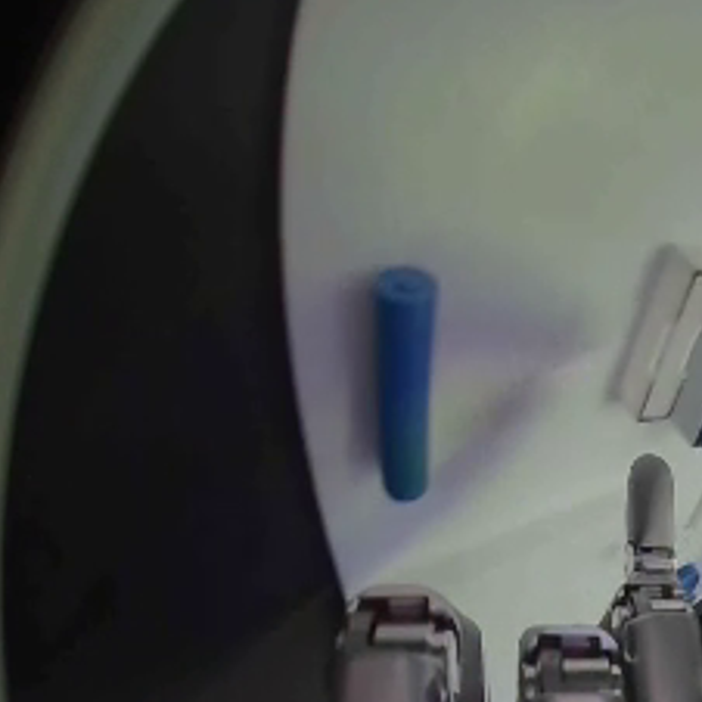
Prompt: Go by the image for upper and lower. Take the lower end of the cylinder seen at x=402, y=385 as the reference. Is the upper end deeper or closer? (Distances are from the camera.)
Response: Closer

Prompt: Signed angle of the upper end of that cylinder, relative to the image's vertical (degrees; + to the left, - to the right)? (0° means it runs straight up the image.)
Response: -1

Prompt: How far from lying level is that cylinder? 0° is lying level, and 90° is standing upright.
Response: 1 deg

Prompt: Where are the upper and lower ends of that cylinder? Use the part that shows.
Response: x=408, y=268 and x=405, y=499

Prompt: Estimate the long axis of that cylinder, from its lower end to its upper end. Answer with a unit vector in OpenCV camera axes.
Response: x=-0.07, y=-0.86, z=-0.51

